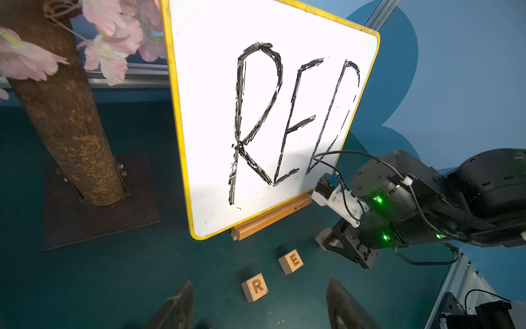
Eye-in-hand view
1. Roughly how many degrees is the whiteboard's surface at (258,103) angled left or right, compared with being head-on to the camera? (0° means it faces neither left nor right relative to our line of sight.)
38° right
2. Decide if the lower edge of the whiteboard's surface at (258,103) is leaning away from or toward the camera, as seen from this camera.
Away
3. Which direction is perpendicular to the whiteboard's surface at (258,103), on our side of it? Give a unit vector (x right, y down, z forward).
x=0.61, y=0.46, z=-0.65
